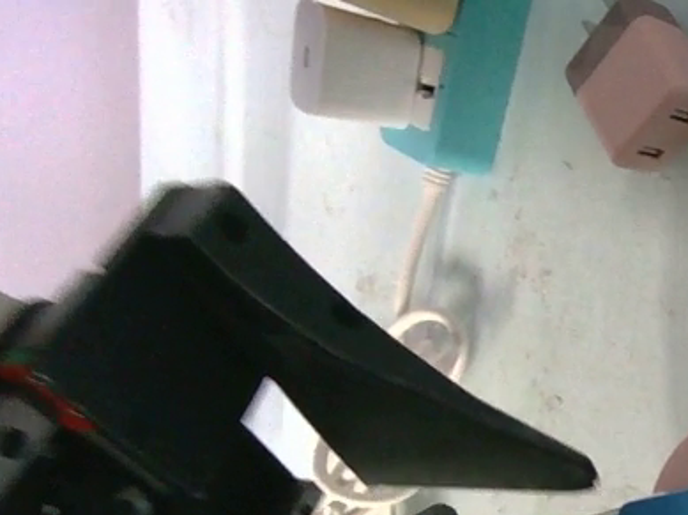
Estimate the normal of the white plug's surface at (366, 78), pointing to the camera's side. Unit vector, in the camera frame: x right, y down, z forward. x=0.32, y=0.37, z=-0.87
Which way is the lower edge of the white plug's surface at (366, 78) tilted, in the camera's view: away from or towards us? Away
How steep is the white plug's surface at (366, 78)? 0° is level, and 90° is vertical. 85 degrees
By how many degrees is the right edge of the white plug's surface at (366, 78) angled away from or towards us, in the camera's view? 20 degrees away
